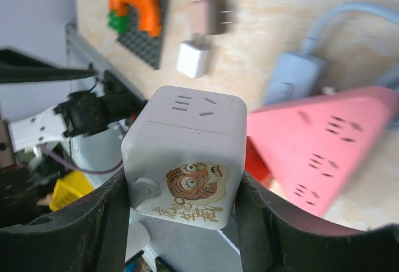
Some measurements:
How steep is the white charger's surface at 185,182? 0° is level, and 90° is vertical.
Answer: 37 degrees
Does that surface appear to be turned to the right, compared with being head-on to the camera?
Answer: no
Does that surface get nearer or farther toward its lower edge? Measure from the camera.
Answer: farther
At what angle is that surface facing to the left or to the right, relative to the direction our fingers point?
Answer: to the left by 8 degrees
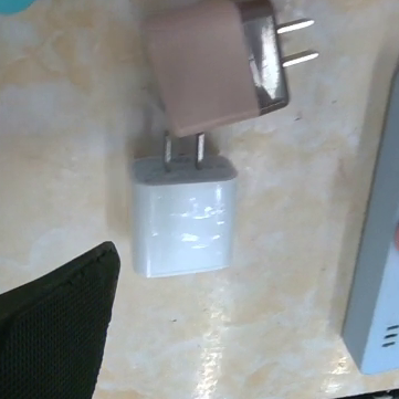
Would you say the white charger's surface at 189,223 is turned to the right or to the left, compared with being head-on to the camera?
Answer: to the right
